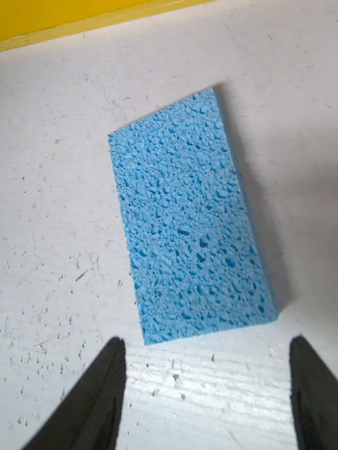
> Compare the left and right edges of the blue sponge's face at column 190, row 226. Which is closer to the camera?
right
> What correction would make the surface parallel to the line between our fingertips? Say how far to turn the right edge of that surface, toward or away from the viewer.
turn it away from the viewer by 22 deg
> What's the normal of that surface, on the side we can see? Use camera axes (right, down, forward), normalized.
[-0.48, -0.02, -0.87]
